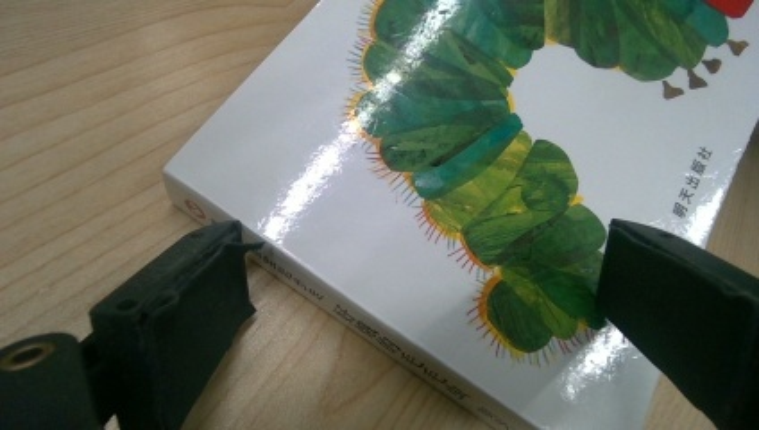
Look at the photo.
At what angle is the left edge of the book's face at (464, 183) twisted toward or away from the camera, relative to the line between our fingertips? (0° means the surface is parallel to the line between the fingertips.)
toward the camera by 9°

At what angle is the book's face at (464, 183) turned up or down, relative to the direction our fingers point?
up by 37°

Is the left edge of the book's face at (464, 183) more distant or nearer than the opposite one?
nearer

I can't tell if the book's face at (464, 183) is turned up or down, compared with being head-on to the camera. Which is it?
up

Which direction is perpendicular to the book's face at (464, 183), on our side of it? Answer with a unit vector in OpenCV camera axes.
x=0.16, y=-0.33, z=-0.93

